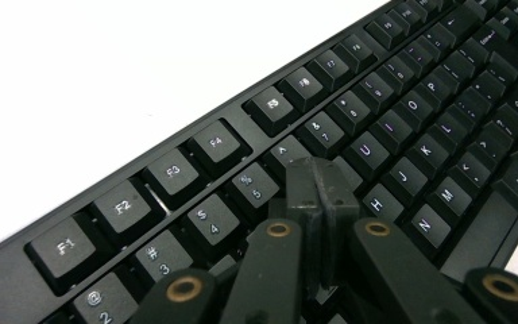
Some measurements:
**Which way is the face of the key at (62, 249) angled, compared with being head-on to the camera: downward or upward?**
Upward

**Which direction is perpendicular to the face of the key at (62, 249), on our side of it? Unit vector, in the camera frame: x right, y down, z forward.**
(0.10, -0.42, -0.90)

